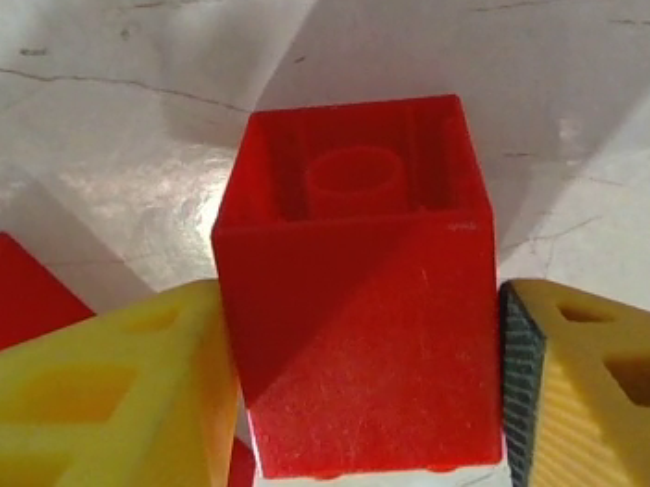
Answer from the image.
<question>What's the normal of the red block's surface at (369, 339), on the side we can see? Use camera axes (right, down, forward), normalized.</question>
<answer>x=-0.04, y=0.52, z=-0.85</answer>
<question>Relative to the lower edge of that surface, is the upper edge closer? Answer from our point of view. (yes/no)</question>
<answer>Yes.</answer>
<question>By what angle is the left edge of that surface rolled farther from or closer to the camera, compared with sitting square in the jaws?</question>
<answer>1 deg closer to the camera.</answer>
